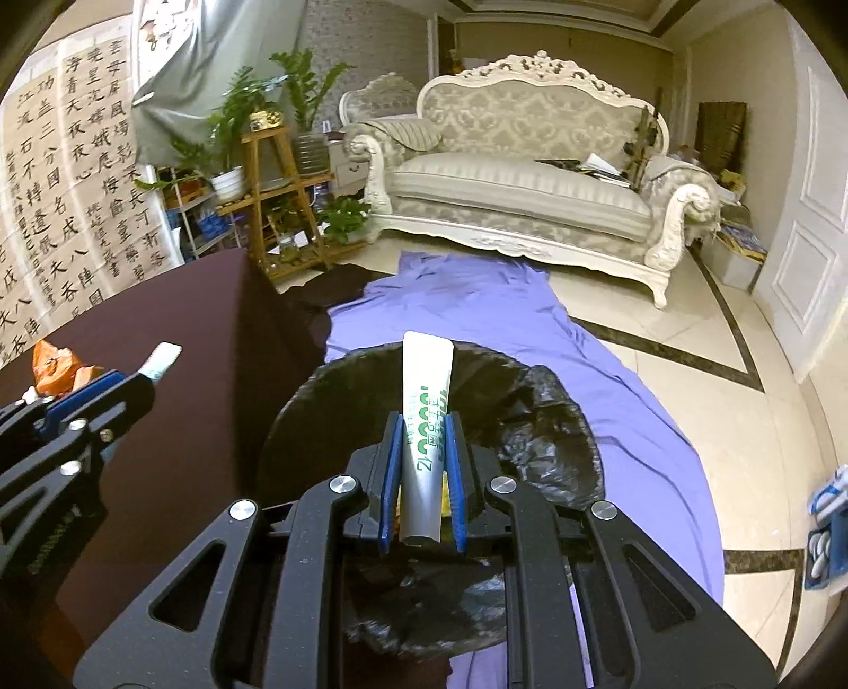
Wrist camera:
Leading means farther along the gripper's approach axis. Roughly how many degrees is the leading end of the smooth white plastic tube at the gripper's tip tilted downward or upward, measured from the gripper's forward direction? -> 35 degrees up
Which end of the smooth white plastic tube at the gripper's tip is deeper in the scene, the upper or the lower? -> Upper
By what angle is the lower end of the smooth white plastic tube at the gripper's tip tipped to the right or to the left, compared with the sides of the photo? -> 3 degrees left
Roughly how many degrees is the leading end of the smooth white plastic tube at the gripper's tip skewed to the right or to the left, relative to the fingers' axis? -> 3 degrees right
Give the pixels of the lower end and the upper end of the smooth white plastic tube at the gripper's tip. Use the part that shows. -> <417, 544> and <429, 332>
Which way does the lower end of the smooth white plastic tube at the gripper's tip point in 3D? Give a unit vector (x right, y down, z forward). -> x=-0.05, y=0.77, z=-0.64
